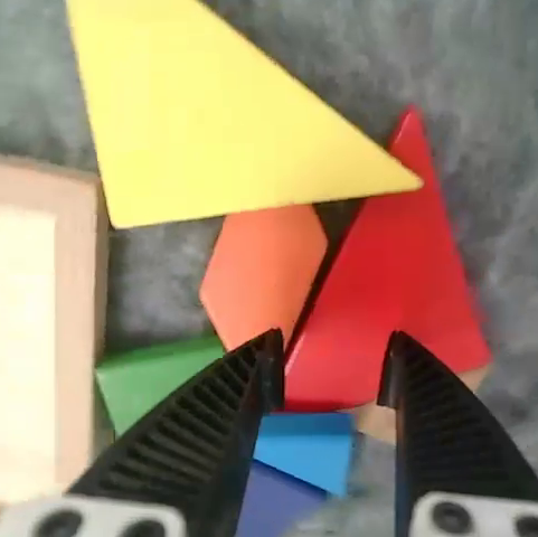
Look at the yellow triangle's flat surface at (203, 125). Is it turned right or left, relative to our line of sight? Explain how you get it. Normal (right, down, forward): (-0.14, 0.32, -0.94)
Result: Left.
